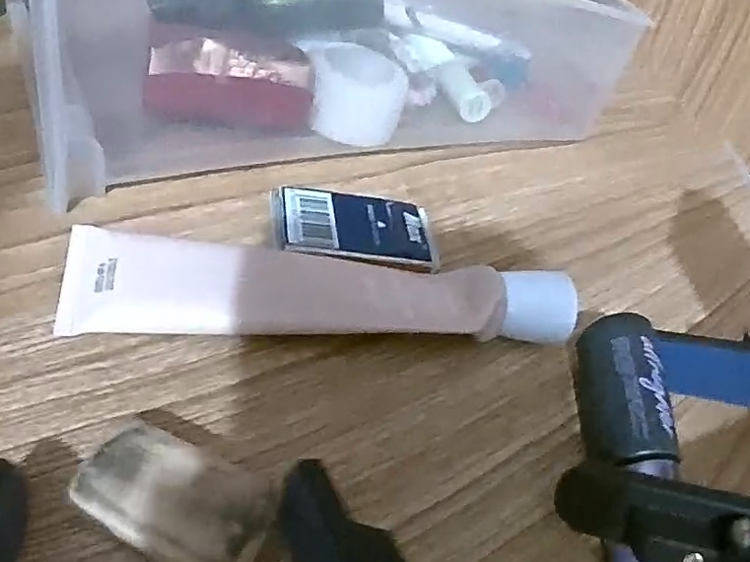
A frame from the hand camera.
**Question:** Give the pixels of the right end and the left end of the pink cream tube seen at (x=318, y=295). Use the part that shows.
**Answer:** (x=577, y=310) and (x=55, y=285)

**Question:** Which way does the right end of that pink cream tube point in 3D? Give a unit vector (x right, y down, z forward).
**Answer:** [0.97, 0.05, 0.23]

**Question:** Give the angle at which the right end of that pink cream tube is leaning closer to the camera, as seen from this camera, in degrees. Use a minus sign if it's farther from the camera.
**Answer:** -10

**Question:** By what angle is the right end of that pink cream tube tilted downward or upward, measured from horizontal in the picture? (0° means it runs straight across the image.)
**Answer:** down by 3 degrees

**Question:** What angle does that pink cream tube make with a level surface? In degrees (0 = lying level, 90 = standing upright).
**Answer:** 6 degrees

